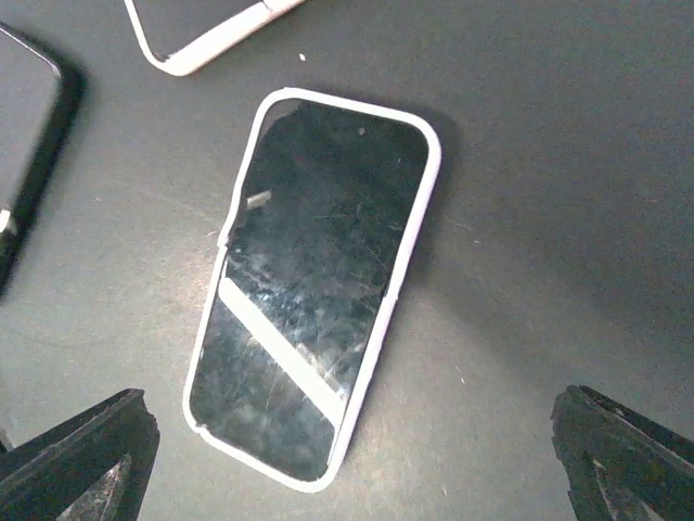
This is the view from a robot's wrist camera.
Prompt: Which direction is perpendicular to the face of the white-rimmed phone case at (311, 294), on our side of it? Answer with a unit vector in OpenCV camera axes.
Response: x=-0.33, y=0.00, z=-0.95

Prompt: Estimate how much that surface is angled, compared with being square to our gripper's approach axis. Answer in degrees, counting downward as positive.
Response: -26

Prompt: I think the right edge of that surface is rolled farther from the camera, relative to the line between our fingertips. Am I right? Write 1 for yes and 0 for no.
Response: 0

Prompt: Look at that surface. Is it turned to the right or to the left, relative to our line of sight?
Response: to the left

